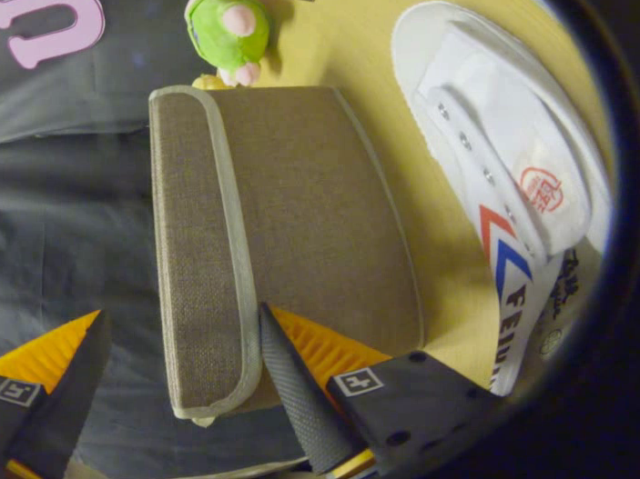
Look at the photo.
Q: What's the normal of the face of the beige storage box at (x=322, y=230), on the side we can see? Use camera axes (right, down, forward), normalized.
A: x=0.51, y=-0.28, z=-0.81
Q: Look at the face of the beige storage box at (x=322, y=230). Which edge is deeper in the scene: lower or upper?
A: The upper edge
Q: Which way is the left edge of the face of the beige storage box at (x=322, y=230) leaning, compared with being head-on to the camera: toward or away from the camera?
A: Toward the camera
